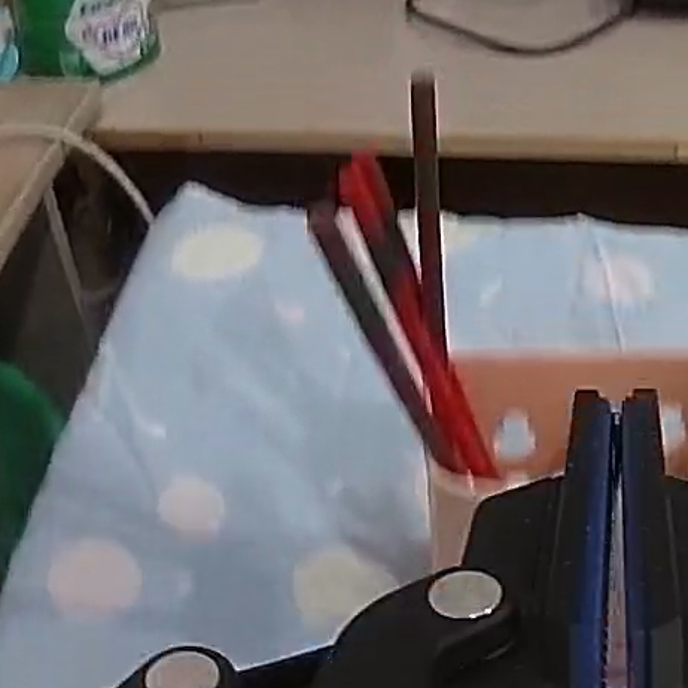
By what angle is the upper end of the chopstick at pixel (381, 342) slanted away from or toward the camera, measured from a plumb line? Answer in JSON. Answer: {"direction": "away", "degrees": 2}
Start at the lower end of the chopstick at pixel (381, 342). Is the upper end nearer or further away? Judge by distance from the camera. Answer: nearer
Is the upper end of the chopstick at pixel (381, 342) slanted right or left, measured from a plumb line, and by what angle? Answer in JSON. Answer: {"direction": "left", "degrees": 17}
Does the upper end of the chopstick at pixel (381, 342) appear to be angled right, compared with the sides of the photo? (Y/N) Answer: N
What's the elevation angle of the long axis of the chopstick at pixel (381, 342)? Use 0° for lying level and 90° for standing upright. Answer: 73°
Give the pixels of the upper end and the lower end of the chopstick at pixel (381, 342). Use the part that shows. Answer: (314, 203) and (453, 478)
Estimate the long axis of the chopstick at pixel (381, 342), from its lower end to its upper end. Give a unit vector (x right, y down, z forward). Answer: x=-0.36, y=-0.67, z=-0.65
